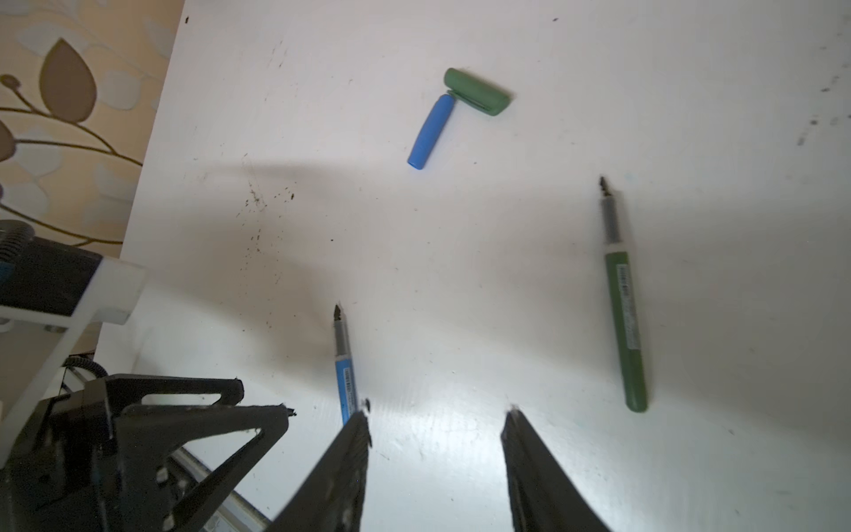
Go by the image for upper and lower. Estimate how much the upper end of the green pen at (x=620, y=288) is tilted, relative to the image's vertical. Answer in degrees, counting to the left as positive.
8
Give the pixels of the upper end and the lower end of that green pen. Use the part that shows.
(x=604, y=175) and (x=638, y=412)
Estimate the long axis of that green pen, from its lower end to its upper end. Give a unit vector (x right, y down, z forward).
(-0.01, -0.98, 0.19)
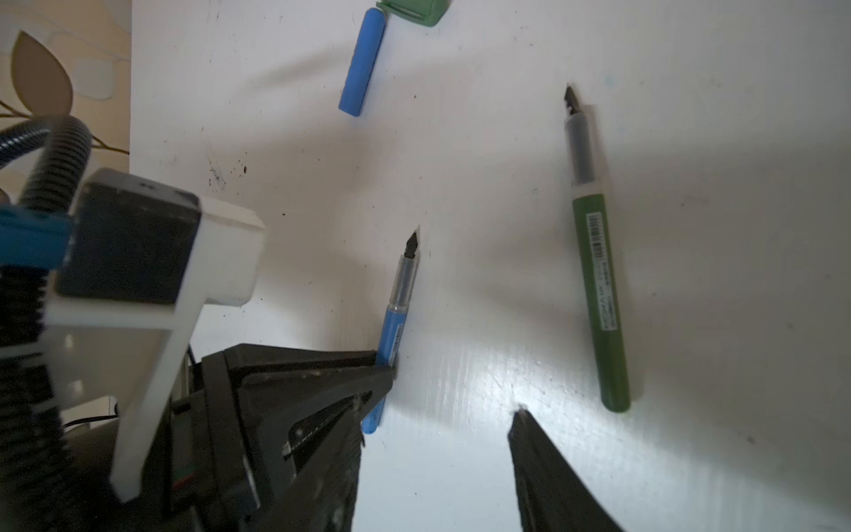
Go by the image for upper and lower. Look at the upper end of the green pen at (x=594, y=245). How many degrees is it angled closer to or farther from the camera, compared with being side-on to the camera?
Farther from the camera by 4°
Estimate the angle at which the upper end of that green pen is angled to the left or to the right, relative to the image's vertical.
To the left by 8°
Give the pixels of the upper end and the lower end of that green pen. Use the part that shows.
(x=572, y=83) and (x=617, y=412)
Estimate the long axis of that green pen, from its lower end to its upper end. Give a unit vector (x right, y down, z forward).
(-0.10, -0.99, 0.05)
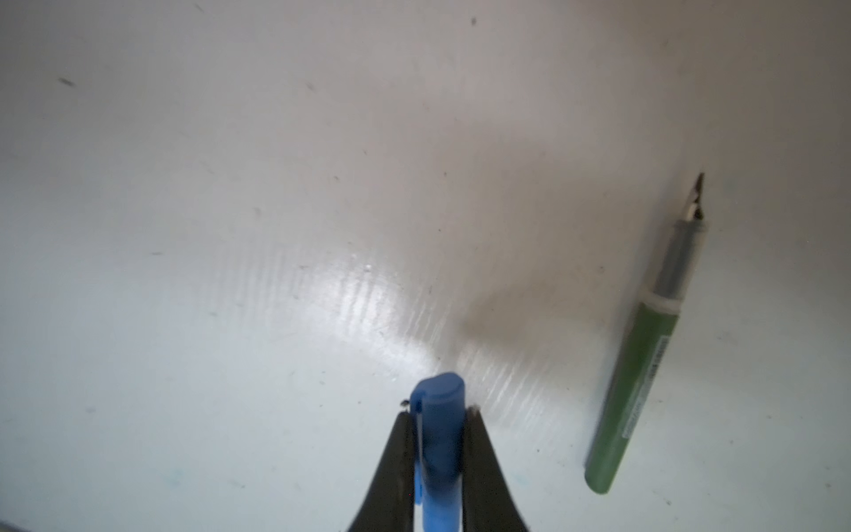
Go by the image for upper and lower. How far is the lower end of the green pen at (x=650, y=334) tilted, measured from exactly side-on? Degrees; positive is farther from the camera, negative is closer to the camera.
19
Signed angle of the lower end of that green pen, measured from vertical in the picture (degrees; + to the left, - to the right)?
19
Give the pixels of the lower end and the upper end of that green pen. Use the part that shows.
(x=595, y=491) and (x=705, y=173)
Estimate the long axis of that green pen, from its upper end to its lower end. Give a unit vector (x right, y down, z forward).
(-0.16, 0.95, 0.26)
